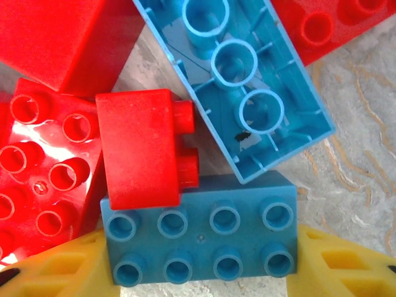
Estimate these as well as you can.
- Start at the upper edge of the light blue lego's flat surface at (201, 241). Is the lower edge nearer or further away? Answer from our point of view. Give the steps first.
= Normal (right, down, forward): x=-0.01, y=0.13, z=-0.99
Result: Further away
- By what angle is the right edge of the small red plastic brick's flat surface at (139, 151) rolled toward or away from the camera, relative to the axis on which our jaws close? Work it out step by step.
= Normal (right, down, forward): x=-0.01, y=0.16, z=-0.99
Line between the fingertips: x=1.00, y=-0.02, z=-0.01
Result: 0°
